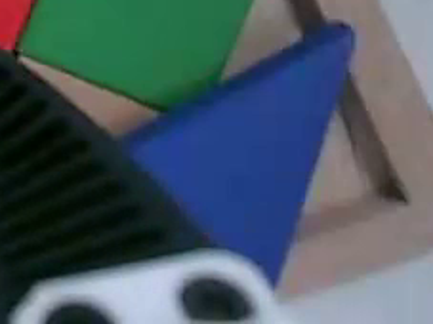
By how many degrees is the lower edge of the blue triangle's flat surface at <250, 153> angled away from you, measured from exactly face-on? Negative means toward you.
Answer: 24
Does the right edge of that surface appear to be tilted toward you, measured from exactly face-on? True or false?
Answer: False.
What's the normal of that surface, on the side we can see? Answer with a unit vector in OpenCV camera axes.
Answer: x=0.31, y=0.40, z=-0.86
